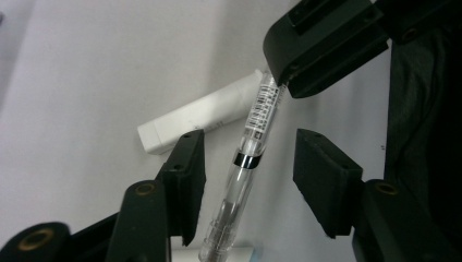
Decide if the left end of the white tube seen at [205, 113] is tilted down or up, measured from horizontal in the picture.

down

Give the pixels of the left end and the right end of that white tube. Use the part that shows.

[141, 142] and [266, 84]

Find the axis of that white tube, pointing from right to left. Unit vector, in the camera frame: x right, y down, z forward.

[-0.91, 0.42, 0.05]

